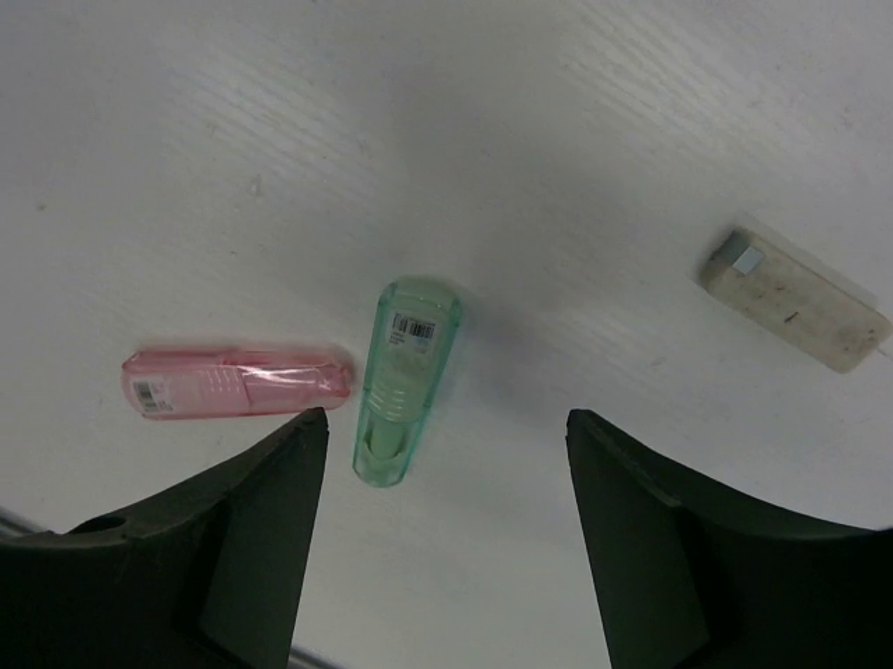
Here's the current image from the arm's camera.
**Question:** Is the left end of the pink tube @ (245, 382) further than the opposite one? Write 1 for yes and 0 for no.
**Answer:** 1

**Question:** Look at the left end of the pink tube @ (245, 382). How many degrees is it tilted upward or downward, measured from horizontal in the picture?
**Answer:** Down by 1 degree.

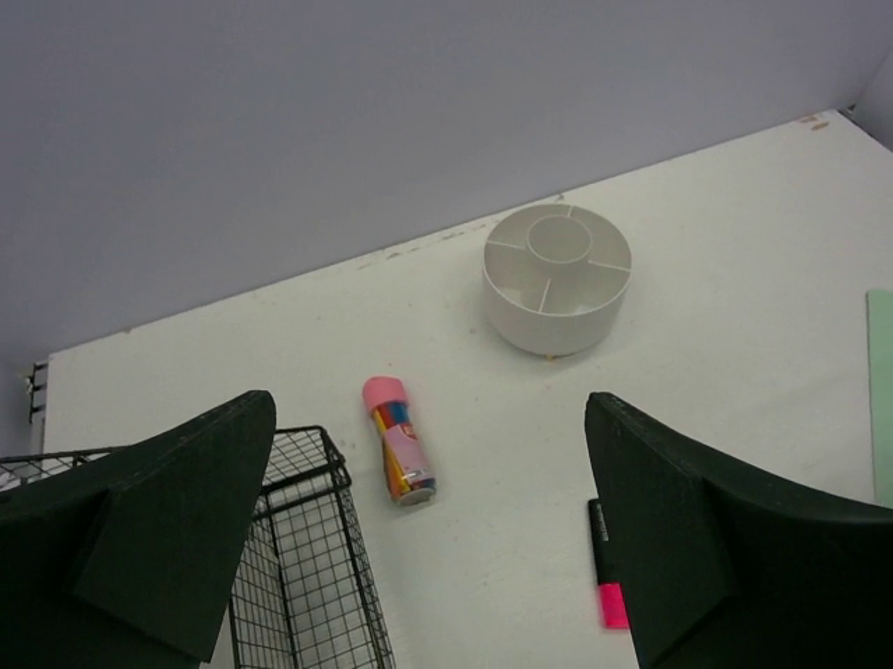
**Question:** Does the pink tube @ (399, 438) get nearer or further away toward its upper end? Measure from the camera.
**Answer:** Further away.

